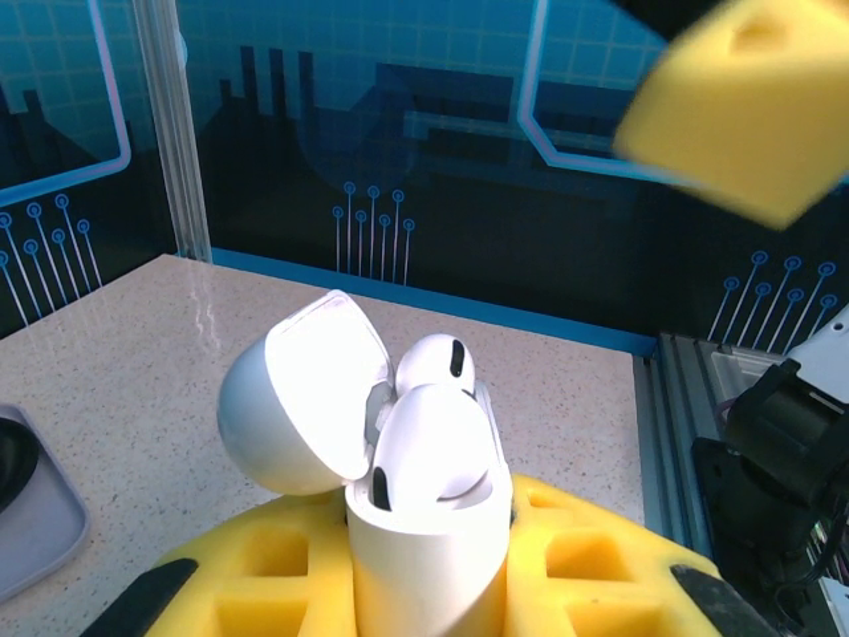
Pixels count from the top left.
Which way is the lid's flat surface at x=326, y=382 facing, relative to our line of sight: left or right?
Right
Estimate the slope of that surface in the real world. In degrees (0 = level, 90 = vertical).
51 degrees
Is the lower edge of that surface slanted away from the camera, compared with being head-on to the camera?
Nope
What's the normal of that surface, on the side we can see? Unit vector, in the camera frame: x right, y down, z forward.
[0.82, -0.50, -0.28]
